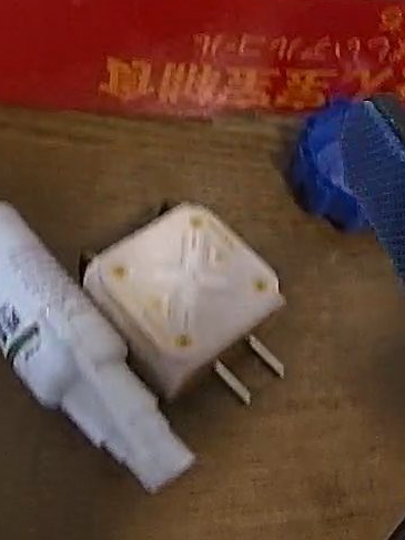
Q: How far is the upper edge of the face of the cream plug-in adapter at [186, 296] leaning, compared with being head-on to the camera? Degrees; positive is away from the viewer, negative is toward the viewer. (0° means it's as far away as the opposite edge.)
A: 25
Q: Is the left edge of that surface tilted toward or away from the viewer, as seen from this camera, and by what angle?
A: 11 degrees toward.
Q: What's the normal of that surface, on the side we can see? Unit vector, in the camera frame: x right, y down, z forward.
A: (0.18, -0.45, -0.87)
